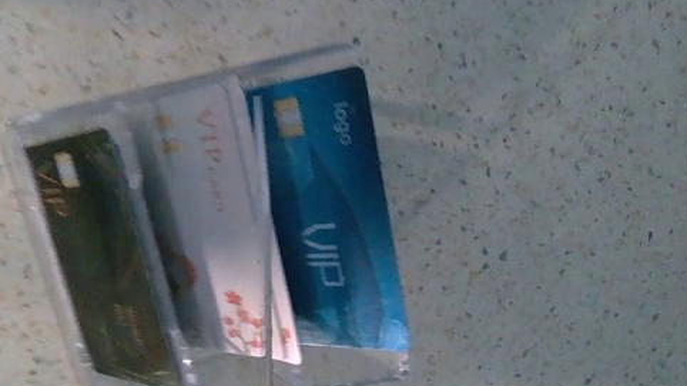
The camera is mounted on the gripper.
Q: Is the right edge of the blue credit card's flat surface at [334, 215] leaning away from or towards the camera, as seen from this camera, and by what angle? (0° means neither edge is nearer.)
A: 23 deg towards
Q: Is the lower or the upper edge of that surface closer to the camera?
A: upper
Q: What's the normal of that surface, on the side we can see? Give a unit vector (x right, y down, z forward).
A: [-0.36, 0.25, -0.90]
